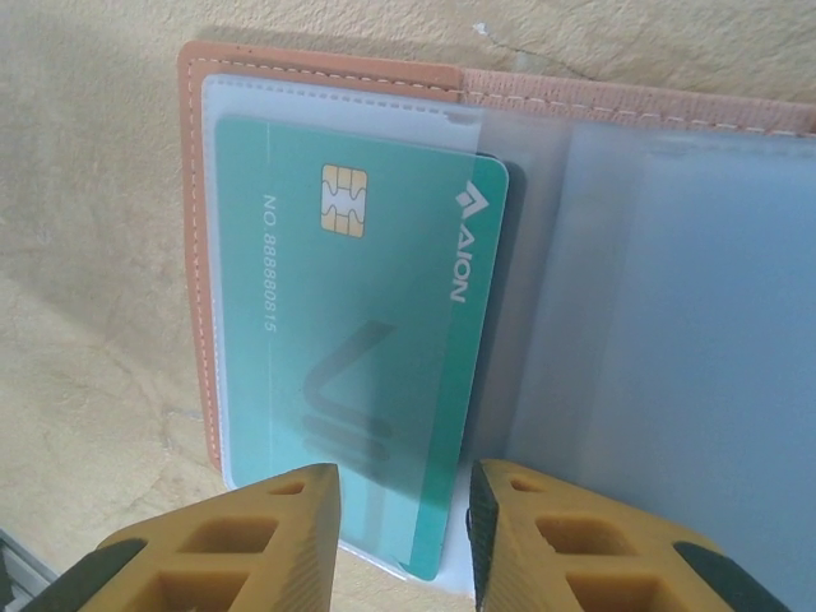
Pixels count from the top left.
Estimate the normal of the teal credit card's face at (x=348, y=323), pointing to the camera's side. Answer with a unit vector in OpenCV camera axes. [-0.41, 0.29, -0.87]
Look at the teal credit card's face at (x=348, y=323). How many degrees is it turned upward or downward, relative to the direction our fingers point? Up by 9 degrees.
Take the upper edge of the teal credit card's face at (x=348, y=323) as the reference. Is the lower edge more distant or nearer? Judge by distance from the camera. More distant.
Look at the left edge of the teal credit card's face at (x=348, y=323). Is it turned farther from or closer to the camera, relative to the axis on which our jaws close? Farther.
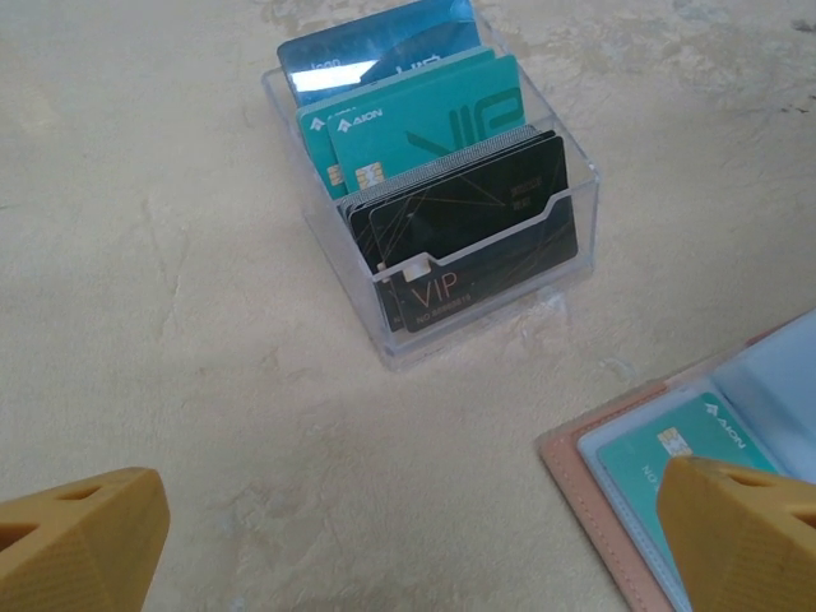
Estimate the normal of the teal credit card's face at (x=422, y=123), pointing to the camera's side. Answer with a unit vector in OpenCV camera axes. [0.36, 0.33, -0.87]
